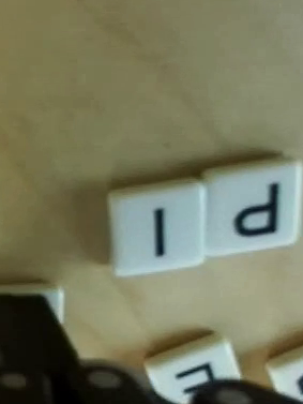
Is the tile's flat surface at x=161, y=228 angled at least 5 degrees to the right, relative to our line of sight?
yes

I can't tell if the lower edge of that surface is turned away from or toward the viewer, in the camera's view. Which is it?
away

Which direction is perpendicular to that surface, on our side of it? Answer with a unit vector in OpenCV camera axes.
(0.26, 0.41, -0.87)

